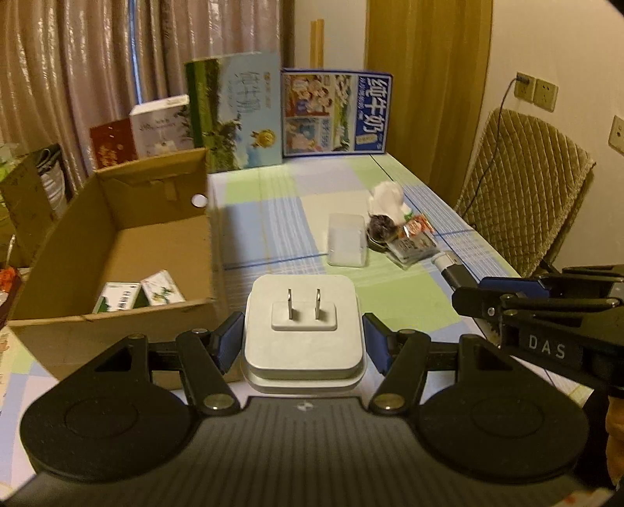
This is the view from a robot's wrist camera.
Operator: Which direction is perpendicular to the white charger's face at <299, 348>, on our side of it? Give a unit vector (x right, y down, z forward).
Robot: [0.02, -0.70, -0.71]
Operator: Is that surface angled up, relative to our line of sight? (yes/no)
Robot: yes
